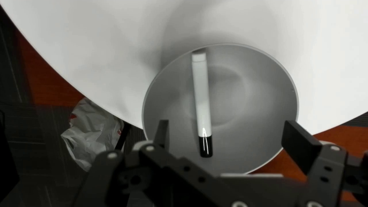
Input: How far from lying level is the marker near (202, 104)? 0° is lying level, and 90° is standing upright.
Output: 1°
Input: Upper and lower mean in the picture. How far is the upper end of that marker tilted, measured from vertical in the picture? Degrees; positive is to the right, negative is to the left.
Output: -5
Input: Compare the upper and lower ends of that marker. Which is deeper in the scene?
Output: Lower
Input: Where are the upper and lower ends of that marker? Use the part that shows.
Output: (198, 50) and (207, 157)
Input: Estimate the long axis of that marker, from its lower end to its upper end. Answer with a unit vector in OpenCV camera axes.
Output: [-0.11, -0.90, -0.43]
